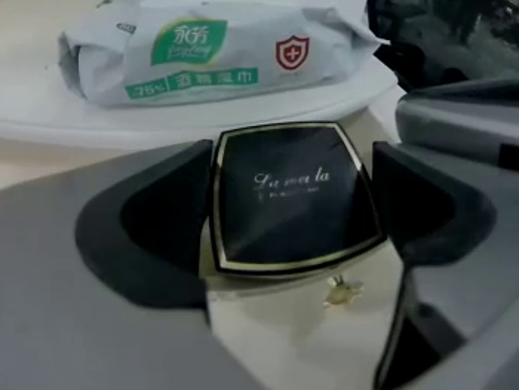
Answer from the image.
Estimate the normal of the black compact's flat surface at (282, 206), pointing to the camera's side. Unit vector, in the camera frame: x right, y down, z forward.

[-0.07, -0.17, -0.98]

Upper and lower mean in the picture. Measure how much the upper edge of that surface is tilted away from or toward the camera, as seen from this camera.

Away by 7°

